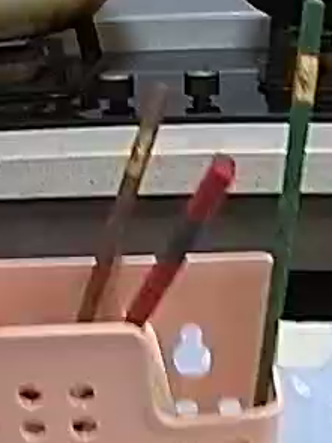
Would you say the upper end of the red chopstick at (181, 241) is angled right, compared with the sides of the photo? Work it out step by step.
Ends: upper (230, 157); lower (133, 324)
Result: yep
